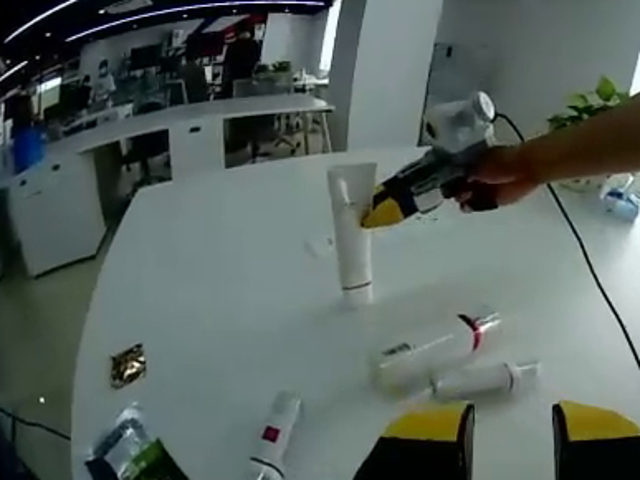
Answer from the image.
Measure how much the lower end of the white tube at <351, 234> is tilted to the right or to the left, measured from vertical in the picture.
4 degrees right
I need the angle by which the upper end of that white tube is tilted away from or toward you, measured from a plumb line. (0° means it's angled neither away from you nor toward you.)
1 degree away
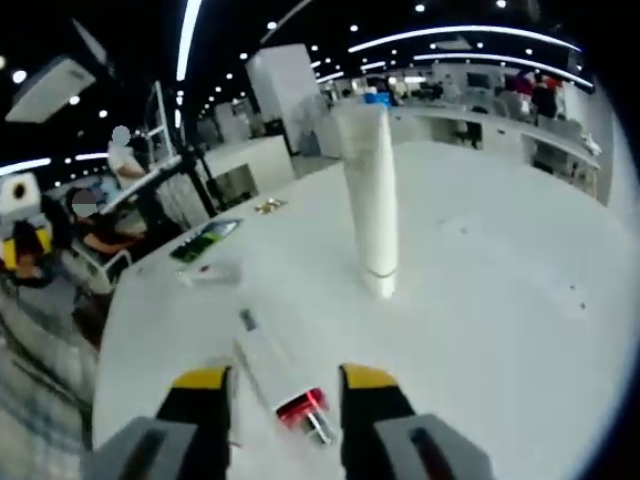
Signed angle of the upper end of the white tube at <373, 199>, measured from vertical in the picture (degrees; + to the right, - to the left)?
-7
